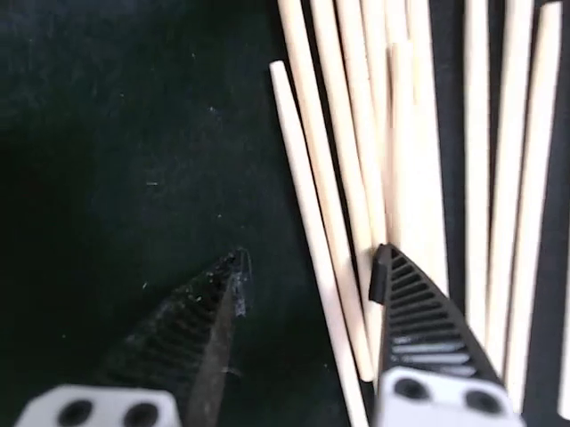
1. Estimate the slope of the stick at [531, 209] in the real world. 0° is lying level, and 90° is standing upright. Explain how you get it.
Ends: upper [548, 3]; lower [510, 409]
Axis, lower to upper (right, down, forward): x=-0.06, y=-0.96, z=-0.28
Up: x=0.09, y=0.28, z=-0.95
Result: 1°
